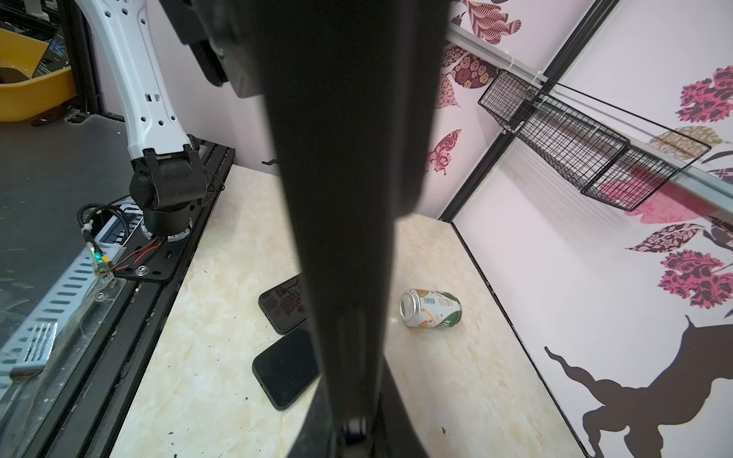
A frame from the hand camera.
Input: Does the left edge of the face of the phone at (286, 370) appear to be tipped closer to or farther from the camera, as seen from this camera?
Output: closer
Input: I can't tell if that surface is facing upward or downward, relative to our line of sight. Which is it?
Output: up
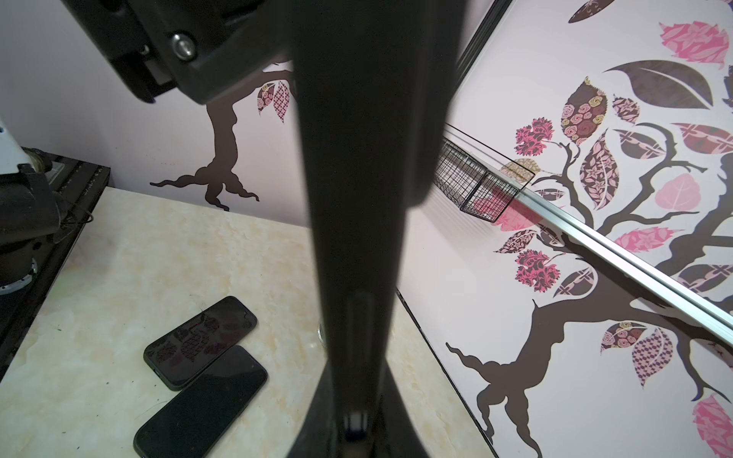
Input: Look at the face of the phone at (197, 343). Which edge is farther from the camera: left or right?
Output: right
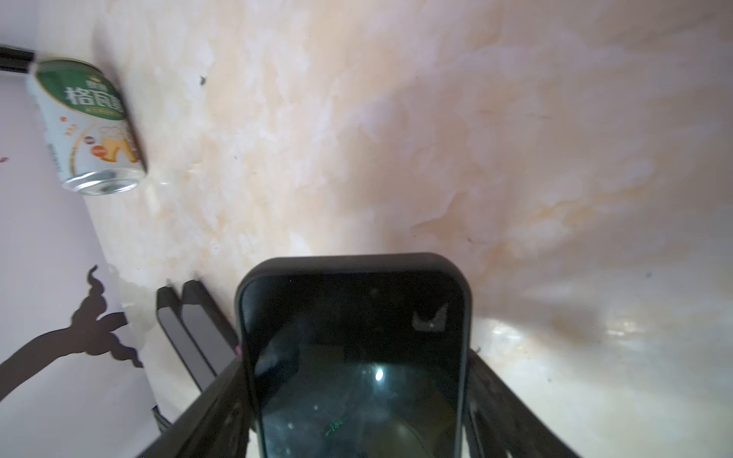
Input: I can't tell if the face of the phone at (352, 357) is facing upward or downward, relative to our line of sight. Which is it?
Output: down
